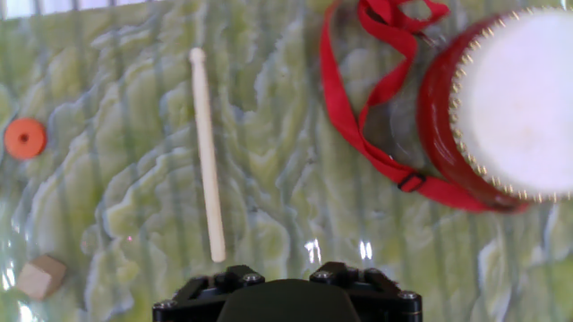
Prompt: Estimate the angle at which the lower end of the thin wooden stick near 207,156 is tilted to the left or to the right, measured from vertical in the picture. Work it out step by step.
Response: Ends: lower 219,261; upper 195,48
Result: to the right by 6°

